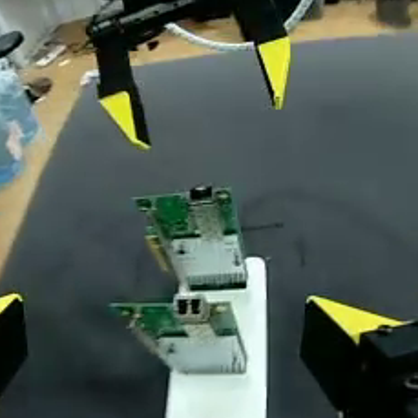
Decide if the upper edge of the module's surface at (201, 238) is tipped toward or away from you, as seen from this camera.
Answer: Toward.
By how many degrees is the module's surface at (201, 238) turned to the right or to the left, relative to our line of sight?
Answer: Left by 6°.
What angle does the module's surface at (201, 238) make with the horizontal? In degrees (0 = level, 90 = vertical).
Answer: 88°.
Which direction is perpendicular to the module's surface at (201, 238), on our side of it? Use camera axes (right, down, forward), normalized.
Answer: [-0.05, 0.77, -0.64]
